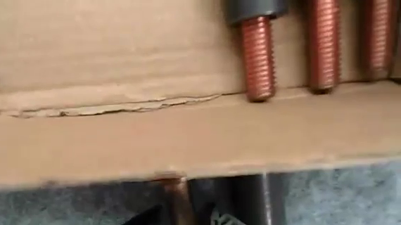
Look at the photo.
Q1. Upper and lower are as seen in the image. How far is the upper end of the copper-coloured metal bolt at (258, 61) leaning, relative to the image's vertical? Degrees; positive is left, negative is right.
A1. 5

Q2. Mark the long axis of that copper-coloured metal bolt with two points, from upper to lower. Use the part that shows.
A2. (254, 17) and (261, 101)

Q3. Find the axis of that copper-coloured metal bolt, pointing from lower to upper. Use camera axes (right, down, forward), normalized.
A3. (-0.15, -0.98, -0.15)

